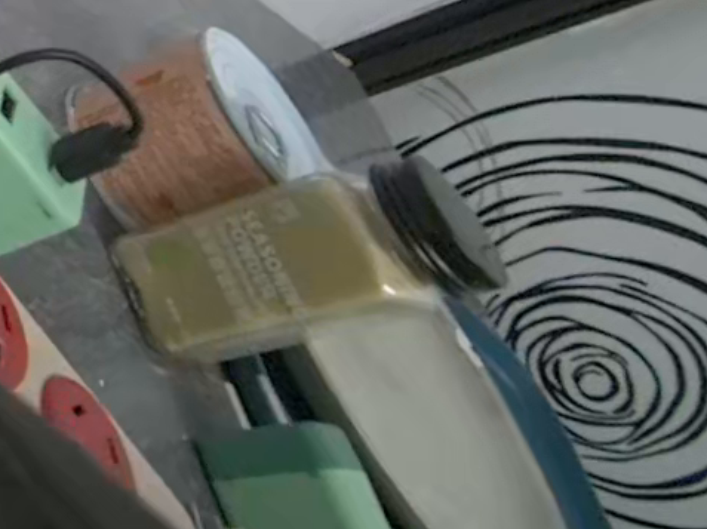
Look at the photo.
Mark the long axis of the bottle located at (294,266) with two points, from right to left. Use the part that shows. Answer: (474,213) and (136,312)
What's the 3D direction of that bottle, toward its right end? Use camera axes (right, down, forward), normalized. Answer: x=0.88, y=-0.41, z=-0.23
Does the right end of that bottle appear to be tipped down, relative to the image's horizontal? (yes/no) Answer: No
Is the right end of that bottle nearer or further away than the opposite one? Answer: Nearer
